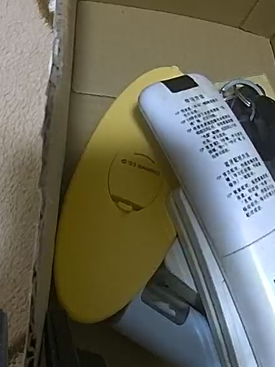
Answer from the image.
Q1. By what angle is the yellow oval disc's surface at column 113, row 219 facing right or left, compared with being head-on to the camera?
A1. right by 6 degrees

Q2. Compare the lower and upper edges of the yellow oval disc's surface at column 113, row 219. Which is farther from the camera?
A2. upper

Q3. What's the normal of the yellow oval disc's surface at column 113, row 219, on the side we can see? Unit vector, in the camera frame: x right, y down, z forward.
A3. (0.16, -0.25, -0.96)

